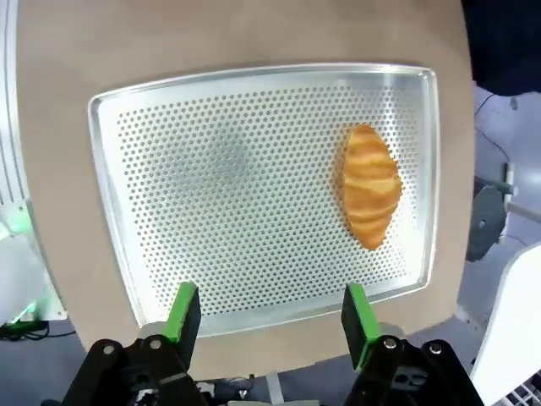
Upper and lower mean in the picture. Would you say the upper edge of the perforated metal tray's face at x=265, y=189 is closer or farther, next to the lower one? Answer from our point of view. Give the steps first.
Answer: Normal (right, down, forward): [0.15, 0.25, -0.96]
Result: Closer.
